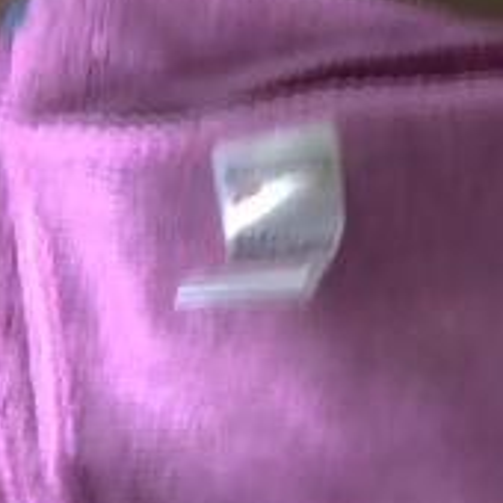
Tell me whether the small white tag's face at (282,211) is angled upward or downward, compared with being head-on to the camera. down
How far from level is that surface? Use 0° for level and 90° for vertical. 20 deg
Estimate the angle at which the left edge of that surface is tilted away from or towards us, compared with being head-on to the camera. away by 9 deg
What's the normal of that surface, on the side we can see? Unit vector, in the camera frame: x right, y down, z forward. (-0.18, 0.21, -0.96)
